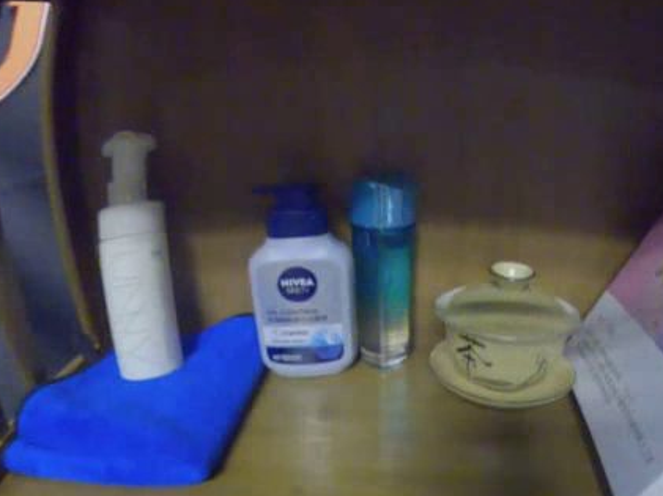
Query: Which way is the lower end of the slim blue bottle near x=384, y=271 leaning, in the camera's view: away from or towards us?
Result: away from us
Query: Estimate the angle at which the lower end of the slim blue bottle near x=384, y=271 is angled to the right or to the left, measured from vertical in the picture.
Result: 1 deg to the right
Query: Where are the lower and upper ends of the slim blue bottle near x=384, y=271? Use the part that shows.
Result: x=386, y=367 and x=382, y=175
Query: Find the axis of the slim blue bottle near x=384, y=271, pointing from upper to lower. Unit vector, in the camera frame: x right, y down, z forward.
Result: [0.07, 0.95, 0.31]
